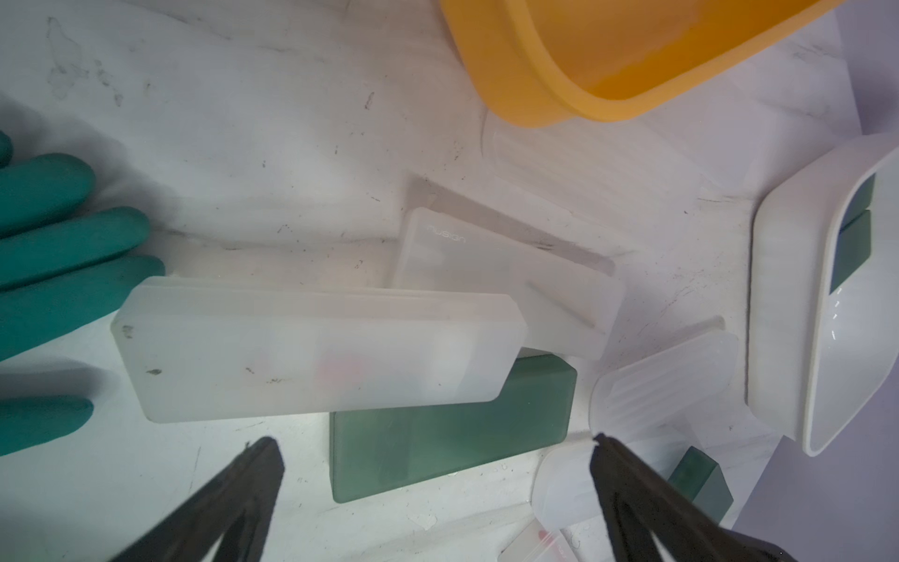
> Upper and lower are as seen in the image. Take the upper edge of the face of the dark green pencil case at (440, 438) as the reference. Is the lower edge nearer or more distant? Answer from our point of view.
More distant
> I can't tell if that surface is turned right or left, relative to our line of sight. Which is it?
Right
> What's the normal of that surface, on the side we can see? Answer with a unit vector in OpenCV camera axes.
[0.40, 0.23, -0.89]
